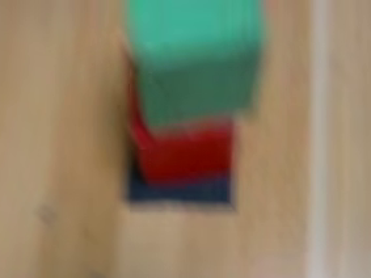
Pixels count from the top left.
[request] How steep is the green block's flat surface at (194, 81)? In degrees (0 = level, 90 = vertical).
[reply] 87°
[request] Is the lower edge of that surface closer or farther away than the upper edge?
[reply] farther away
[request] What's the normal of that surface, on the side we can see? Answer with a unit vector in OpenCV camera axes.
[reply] x=0.11, y=0.82, z=-0.56
